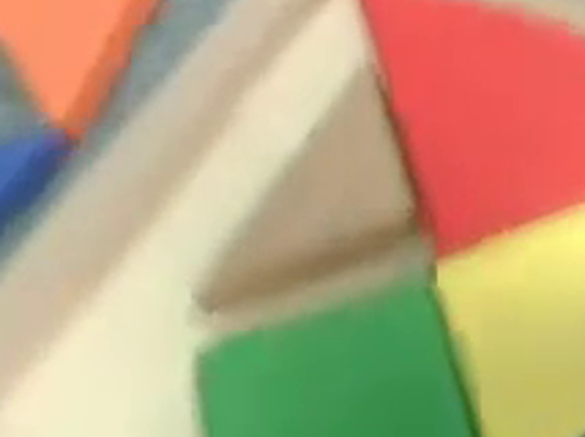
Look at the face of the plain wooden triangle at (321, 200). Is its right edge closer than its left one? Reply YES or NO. YES
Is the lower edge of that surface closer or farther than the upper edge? Closer
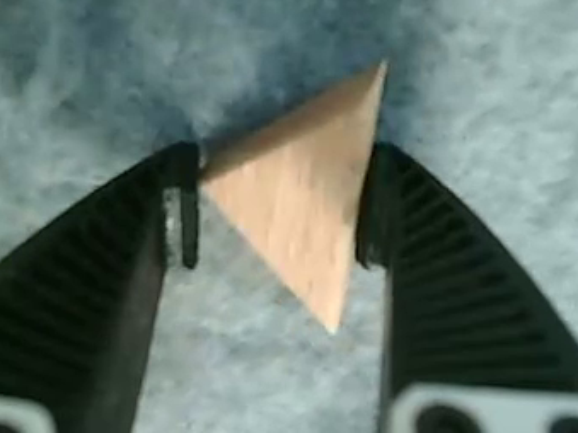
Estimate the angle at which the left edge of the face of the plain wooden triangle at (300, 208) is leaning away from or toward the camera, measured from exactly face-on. Toward the camera by 1 deg
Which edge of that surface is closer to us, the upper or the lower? The upper edge
